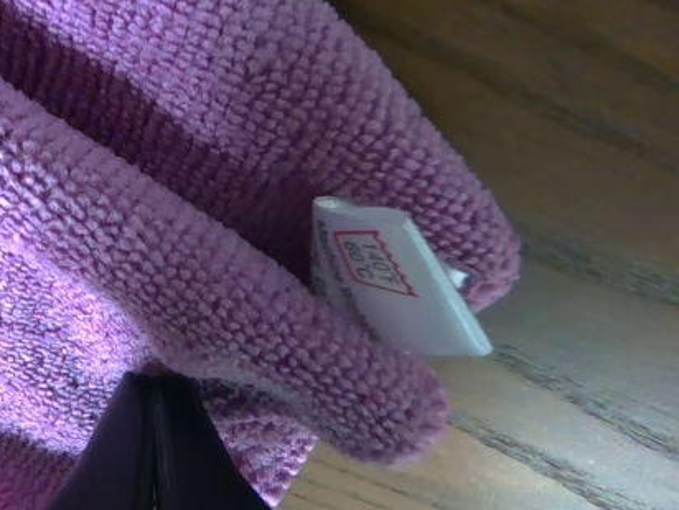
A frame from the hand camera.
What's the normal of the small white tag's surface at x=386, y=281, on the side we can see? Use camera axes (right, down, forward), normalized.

[-0.44, 0.56, -0.70]

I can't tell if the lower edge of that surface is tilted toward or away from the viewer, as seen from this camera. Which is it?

away

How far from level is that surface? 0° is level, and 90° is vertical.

34 deg

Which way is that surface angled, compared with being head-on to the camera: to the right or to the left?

left

